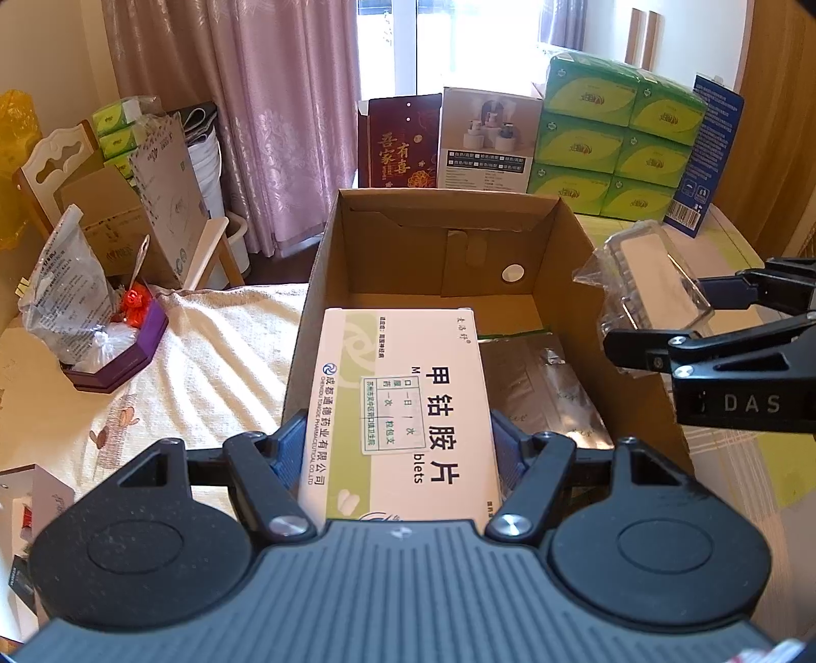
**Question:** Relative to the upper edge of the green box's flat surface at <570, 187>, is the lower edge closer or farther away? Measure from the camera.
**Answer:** farther away

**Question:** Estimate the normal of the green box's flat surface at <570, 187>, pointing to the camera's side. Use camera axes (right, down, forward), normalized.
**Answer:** [-0.05, 0.77, -0.63]

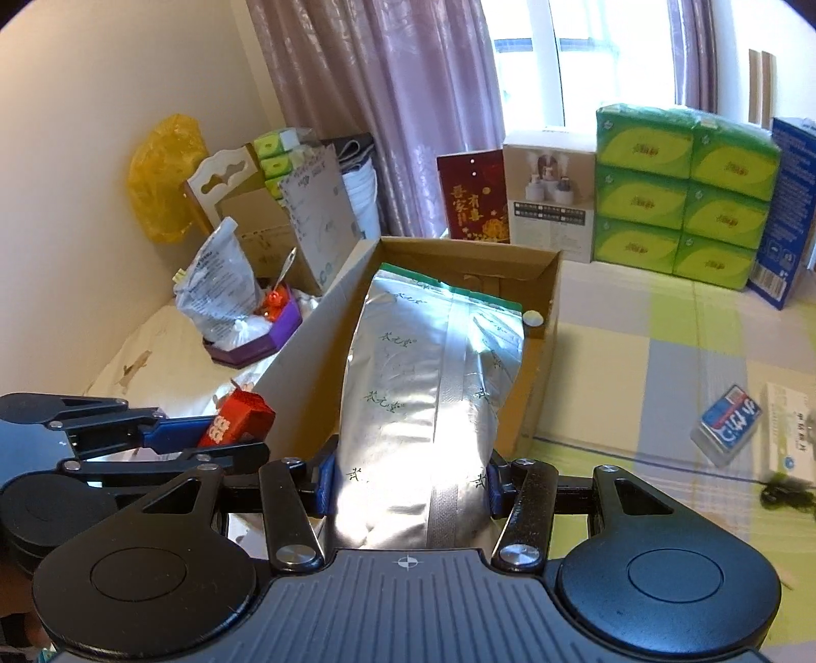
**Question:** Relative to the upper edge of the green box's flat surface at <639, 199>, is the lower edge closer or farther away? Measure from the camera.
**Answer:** farther away

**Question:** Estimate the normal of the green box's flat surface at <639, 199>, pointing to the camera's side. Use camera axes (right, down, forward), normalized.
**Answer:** [-0.42, 0.72, -0.55]

